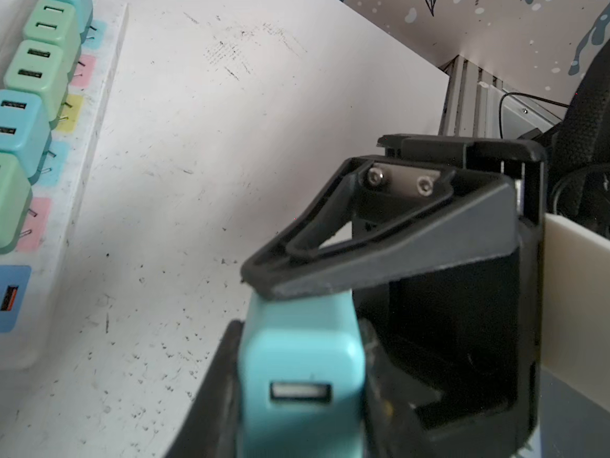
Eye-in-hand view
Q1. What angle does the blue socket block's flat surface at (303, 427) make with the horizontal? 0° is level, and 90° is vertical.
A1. 44 deg

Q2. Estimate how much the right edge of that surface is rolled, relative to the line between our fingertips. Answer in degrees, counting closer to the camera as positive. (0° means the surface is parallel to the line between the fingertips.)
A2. 0

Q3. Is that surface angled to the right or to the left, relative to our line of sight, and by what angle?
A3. To the right by 2 deg

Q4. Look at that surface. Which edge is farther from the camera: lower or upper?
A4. The lower edge

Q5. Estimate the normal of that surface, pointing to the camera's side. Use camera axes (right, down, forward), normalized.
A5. [0.04, 0.30, -0.95]

